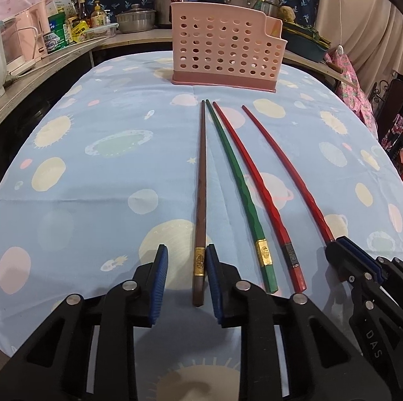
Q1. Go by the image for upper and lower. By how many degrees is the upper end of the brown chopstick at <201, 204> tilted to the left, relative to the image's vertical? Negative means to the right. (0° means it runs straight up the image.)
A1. -2

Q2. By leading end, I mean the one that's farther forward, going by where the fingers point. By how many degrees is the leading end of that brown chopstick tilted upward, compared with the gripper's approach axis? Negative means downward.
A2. 42

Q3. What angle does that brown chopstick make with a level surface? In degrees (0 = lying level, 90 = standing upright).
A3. 1°

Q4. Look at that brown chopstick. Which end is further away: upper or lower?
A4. The upper end

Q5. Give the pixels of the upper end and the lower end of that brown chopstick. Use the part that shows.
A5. <202, 100> and <197, 307>

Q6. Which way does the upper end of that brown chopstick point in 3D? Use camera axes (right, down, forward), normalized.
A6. [0.02, -0.84, 0.55]

